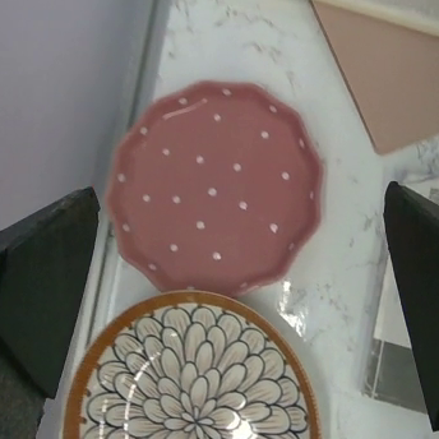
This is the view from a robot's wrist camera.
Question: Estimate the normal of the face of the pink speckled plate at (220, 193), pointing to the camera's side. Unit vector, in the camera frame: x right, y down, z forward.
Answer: [-0.23, -0.10, -0.97]

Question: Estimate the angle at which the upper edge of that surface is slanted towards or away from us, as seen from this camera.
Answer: 9° away from us

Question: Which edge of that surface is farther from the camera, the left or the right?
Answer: the left edge

